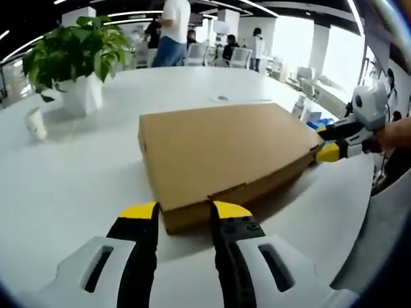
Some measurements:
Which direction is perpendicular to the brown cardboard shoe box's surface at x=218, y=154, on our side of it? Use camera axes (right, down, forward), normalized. x=0.16, y=-0.68, z=-0.71
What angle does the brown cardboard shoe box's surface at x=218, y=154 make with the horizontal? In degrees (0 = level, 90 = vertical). 3 deg.
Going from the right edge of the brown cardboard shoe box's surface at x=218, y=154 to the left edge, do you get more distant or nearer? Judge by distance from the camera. Nearer.
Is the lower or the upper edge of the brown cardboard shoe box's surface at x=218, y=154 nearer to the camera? Lower.
